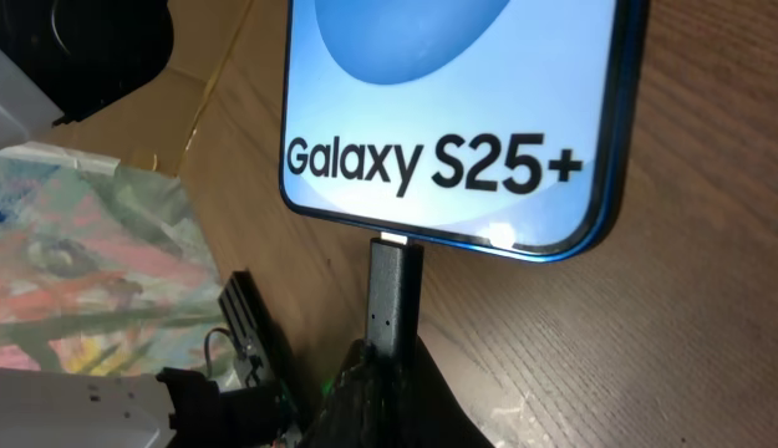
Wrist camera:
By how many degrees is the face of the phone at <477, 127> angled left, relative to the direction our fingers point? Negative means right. 39
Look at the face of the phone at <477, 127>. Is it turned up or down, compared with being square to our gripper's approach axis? up
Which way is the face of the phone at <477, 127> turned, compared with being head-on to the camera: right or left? left
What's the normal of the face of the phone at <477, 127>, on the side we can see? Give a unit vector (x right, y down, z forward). x=-0.58, y=0.02, z=-0.82
